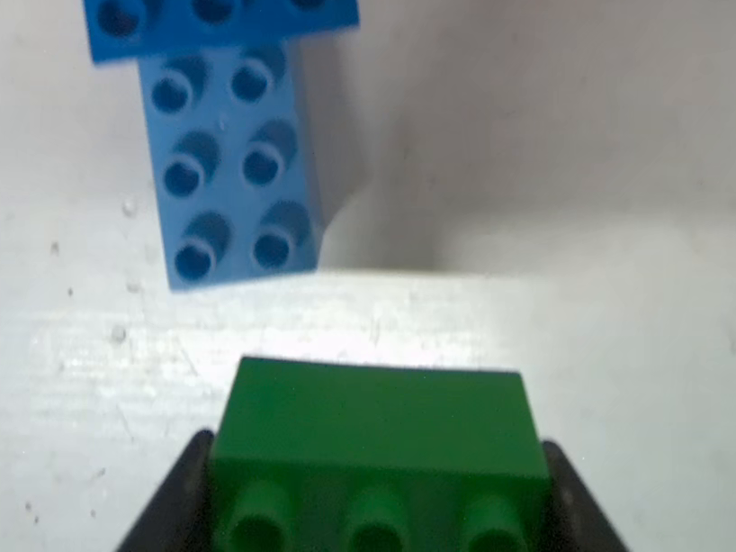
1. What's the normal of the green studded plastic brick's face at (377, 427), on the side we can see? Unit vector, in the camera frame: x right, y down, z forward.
[0.05, -0.86, -0.50]
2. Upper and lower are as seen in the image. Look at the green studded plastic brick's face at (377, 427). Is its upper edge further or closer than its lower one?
Further
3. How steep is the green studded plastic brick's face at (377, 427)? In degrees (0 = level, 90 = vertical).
84 deg
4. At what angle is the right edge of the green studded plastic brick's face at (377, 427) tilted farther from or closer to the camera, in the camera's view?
5 deg farther from the camera
